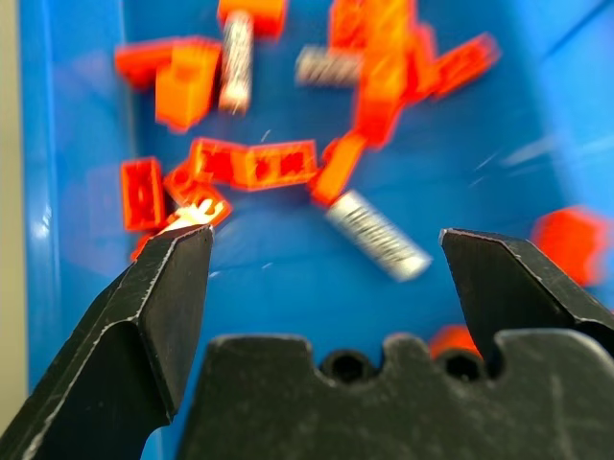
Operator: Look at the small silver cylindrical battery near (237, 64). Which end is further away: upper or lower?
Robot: the upper end
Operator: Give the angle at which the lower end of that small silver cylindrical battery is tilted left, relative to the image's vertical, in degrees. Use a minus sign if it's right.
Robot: 4
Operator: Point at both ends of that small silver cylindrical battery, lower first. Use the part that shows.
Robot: (234, 113) and (241, 10)
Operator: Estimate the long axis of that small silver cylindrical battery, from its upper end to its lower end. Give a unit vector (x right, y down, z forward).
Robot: (-0.02, 0.98, -0.22)
